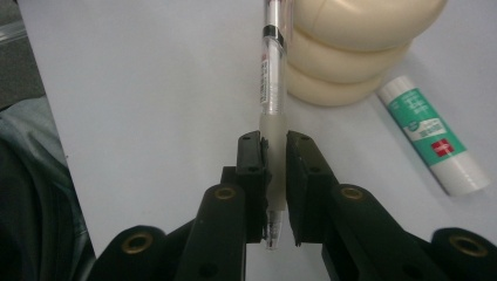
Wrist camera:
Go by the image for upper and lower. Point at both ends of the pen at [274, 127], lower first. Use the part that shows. [277, 249] and [271, 0]
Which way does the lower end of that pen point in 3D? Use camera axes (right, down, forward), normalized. (0.01, 0.99, -0.11)
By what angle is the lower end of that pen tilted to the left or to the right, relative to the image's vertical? 1 deg right
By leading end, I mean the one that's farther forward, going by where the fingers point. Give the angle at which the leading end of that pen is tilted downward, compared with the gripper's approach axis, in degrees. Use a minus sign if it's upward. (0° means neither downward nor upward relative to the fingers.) -66
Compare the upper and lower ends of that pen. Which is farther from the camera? Upper
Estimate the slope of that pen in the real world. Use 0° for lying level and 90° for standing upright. 16 deg
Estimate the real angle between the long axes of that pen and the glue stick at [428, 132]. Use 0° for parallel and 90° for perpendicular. 26 deg
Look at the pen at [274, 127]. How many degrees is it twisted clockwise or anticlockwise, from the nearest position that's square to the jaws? 1 deg anticlockwise
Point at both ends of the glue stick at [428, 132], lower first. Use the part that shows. [471, 191] and [390, 81]
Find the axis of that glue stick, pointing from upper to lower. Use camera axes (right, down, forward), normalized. (0.36, 0.86, -0.36)
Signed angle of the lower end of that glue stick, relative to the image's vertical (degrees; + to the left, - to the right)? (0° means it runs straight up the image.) -36
